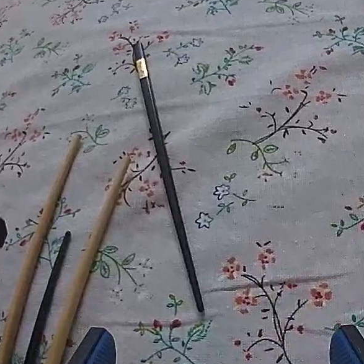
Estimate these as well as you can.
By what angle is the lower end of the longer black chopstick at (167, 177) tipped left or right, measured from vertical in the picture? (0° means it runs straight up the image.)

right by 14 degrees

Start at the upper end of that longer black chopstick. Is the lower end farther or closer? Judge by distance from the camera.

closer

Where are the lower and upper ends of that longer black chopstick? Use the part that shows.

(201, 312) and (136, 42)

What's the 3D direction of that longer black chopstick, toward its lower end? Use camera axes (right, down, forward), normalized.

[0.22, 0.83, -0.50]

